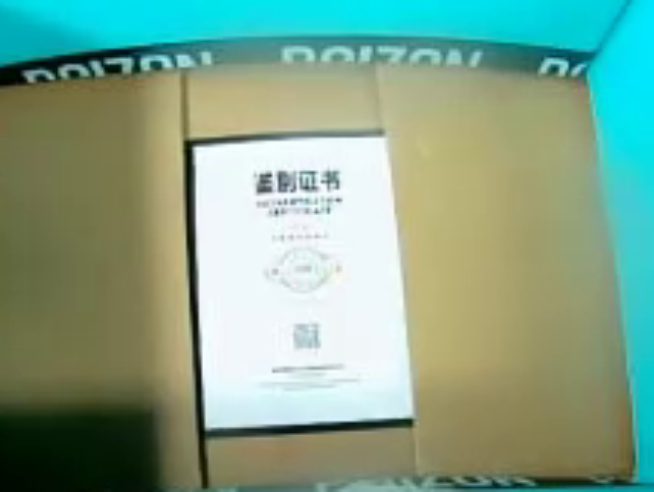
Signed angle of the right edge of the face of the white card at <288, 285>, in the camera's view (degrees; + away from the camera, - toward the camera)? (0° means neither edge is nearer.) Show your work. Normal (right, down, forward): x=0.05, y=-0.22, z=-0.97
Result: 0
